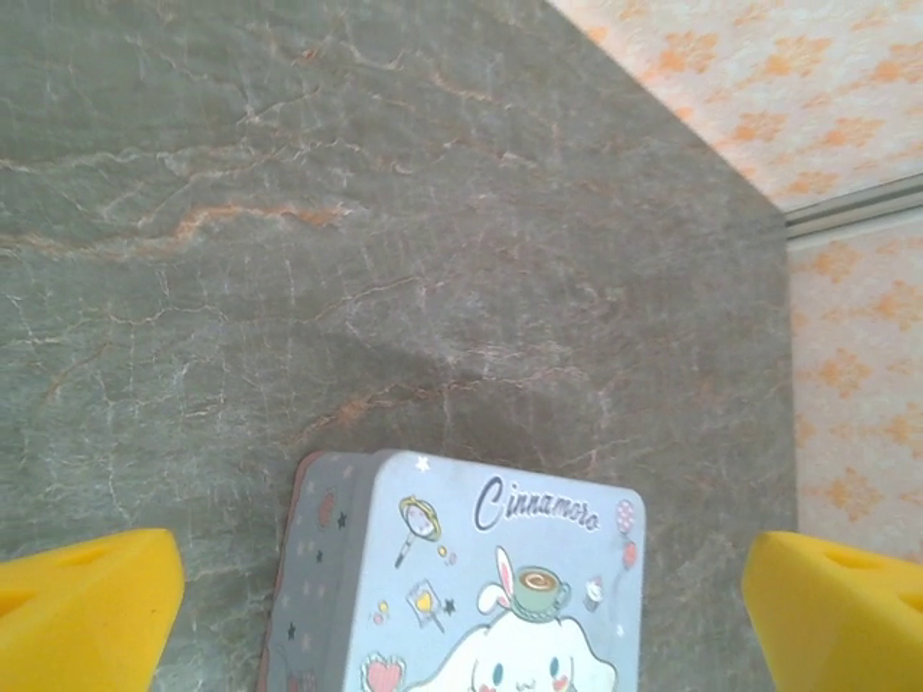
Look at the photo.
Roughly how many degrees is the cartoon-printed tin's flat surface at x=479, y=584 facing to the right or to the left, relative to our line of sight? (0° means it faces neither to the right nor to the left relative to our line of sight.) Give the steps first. Normal (right, down, forward): [0.63, -0.11, -0.76]
Result: Right by 42 degrees
